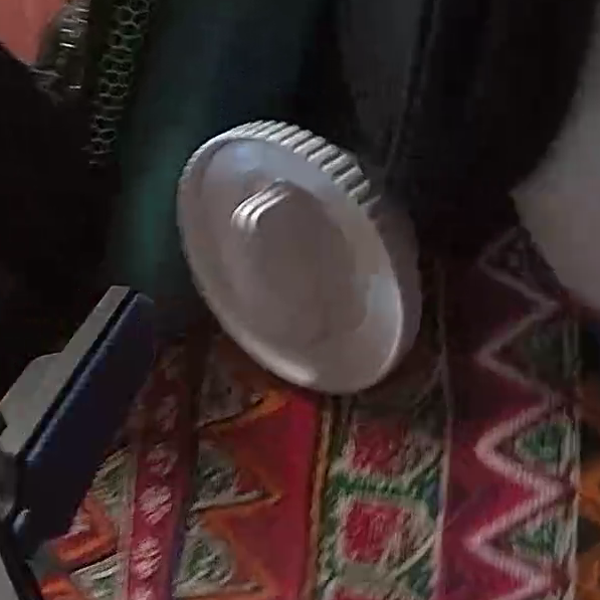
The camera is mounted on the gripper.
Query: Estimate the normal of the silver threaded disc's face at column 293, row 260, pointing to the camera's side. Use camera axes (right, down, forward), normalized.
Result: [-0.55, 0.50, -0.67]
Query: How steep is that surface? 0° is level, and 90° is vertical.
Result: 41 deg.
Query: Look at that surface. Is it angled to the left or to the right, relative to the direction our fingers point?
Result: Left.
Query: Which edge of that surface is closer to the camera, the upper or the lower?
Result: Upper.
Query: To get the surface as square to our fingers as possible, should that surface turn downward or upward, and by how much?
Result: Turn it up by 4 deg.
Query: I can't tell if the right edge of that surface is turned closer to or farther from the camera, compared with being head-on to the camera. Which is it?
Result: Closer.
